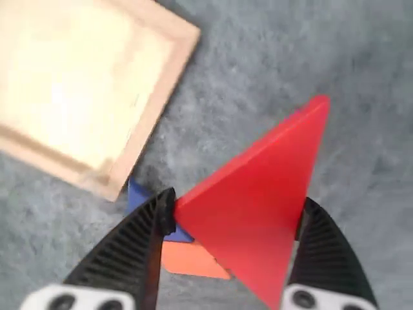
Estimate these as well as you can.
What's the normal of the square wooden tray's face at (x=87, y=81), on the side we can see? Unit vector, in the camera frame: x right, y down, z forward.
(-0.01, 0.34, -0.94)

